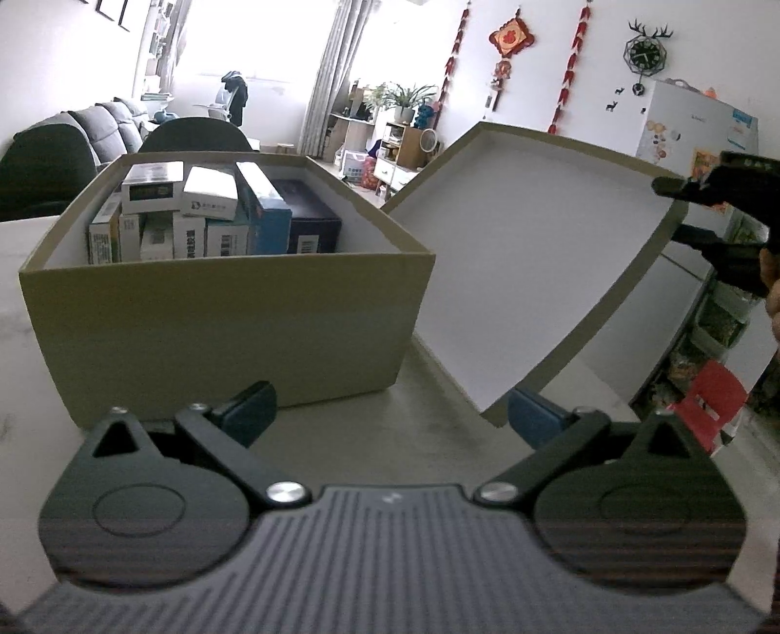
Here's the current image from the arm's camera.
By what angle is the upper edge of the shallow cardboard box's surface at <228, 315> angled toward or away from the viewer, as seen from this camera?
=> 36° toward
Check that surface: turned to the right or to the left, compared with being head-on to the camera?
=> Right
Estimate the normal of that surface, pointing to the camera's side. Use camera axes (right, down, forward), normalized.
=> (0.46, 0.58, -0.67)
